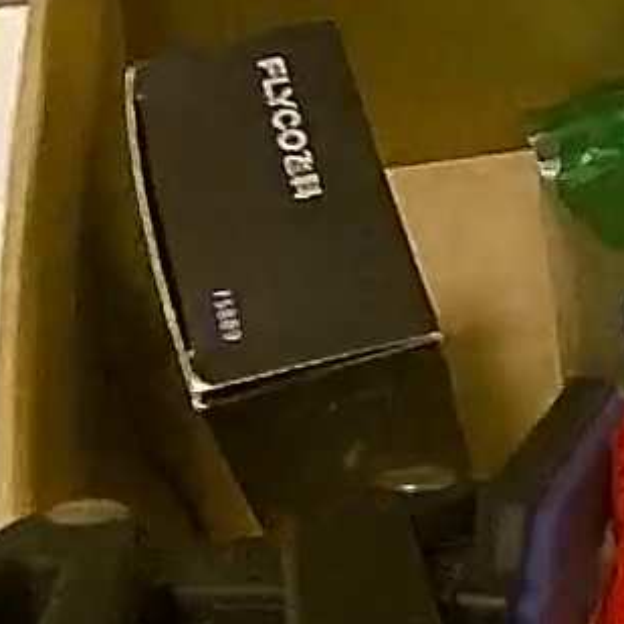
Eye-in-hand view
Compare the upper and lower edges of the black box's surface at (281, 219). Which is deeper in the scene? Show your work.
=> Normal (right, down, forward): [-0.10, -0.55, -0.83]
Result: upper
